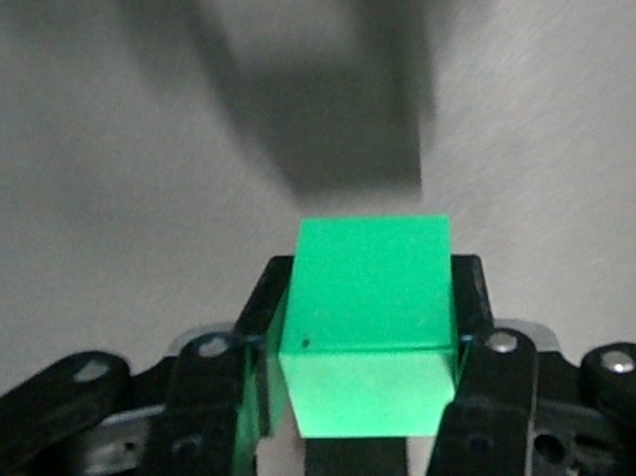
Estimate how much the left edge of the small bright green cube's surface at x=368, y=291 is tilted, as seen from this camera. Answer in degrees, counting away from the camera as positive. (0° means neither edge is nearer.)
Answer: 7
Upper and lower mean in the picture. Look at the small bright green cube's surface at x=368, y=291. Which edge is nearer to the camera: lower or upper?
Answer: Lower.
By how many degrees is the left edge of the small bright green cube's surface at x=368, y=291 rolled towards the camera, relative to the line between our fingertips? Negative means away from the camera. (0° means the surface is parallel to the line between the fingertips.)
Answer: -1
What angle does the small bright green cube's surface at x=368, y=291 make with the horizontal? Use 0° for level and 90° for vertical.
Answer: 88 degrees.
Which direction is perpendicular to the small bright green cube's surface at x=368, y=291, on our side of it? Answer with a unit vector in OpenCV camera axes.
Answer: [-0.14, -0.69, -0.71]
